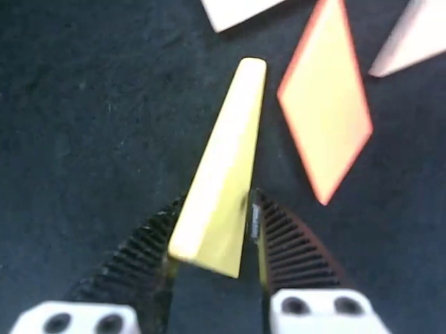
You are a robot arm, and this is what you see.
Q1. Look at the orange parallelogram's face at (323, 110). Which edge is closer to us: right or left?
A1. the left edge

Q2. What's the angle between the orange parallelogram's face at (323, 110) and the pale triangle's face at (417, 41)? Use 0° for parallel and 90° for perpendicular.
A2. 7°

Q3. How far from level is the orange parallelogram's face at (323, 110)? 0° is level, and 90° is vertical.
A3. 7°

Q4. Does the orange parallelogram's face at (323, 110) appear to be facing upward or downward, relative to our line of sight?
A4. downward

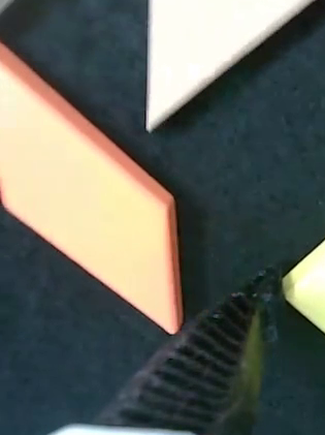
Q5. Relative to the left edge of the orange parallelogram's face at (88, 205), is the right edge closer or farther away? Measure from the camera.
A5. closer

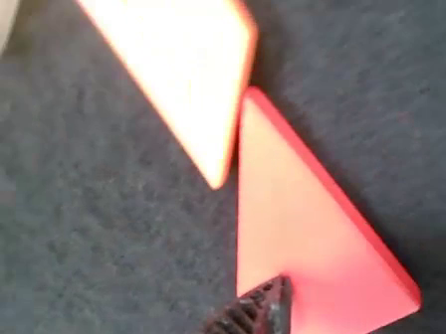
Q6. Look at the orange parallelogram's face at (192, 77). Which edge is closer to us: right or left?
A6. the right edge

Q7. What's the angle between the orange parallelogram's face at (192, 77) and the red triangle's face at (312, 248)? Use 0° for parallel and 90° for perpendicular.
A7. 1°

